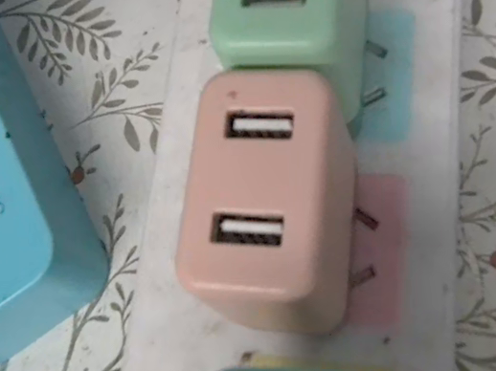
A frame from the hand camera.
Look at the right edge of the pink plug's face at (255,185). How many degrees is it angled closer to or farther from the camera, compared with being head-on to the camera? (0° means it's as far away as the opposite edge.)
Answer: 9 degrees closer to the camera
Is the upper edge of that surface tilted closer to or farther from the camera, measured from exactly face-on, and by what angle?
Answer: 17 degrees farther from the camera
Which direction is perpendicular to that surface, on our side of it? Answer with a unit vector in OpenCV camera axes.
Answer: [-0.16, -0.28, -0.95]
